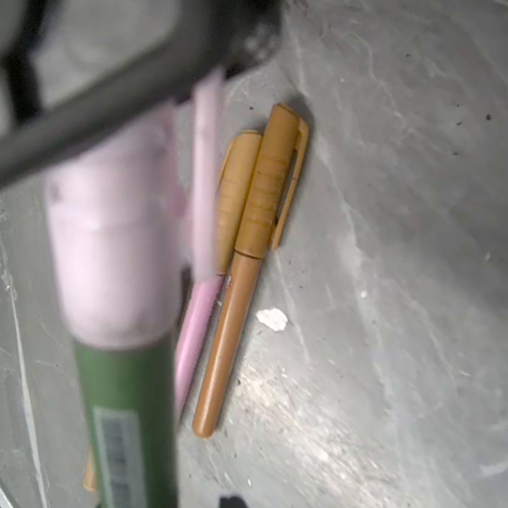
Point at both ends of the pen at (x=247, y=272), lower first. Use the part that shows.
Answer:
(x=198, y=436) and (x=295, y=108)
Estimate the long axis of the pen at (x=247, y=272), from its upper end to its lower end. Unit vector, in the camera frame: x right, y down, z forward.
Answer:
[-0.29, 0.95, 0.14]
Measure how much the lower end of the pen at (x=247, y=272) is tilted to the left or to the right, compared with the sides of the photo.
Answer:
left by 17 deg
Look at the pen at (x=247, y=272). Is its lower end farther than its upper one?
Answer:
yes
